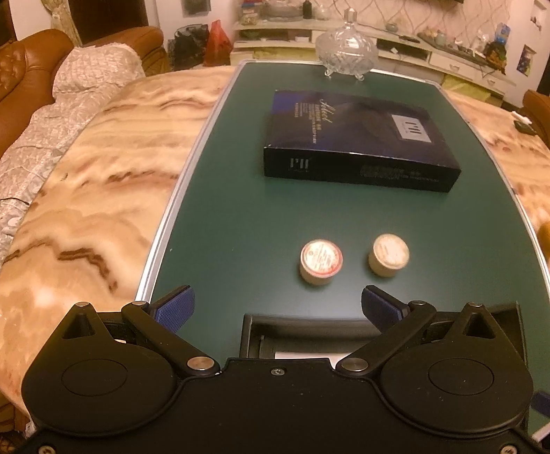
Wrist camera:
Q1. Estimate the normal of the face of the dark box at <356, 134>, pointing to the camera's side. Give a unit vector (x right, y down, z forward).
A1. x=-0.01, y=-0.56, z=-0.83

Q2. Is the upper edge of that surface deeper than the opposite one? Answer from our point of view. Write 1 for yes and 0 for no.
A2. 1

